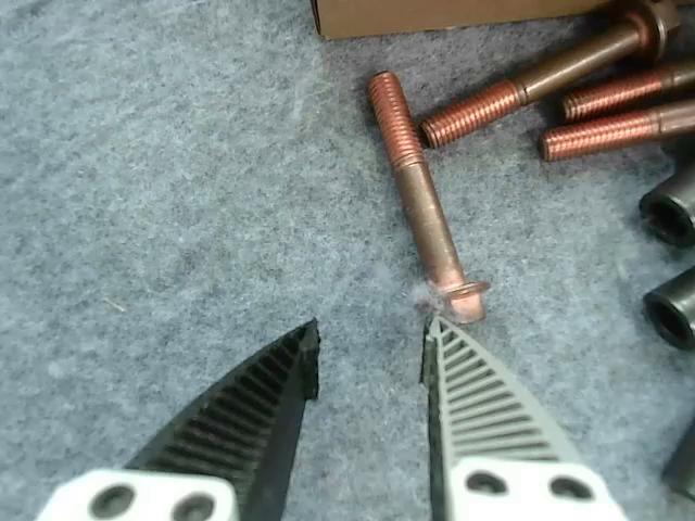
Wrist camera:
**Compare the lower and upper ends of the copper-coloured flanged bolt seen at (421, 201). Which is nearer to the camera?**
the lower end

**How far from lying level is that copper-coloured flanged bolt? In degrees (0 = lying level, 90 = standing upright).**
5 degrees

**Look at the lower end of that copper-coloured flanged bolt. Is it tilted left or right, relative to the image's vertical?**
right

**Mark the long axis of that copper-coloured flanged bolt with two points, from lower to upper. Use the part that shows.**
(463, 325) and (379, 73)

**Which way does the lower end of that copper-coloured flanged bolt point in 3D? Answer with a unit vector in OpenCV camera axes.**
x=0.27, y=0.94, z=-0.21

